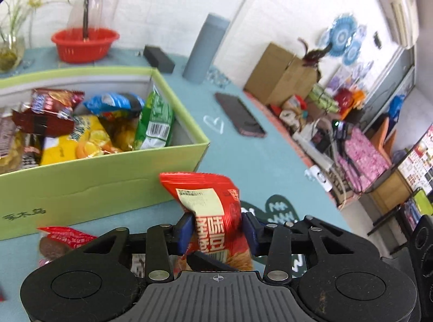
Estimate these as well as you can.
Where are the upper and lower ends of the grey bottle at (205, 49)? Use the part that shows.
(219, 15) and (192, 83)

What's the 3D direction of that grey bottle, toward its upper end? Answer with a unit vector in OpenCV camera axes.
(0.36, -0.70, -0.62)

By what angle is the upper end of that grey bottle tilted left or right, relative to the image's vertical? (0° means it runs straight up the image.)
22 degrees right.

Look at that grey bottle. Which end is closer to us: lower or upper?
The upper end.

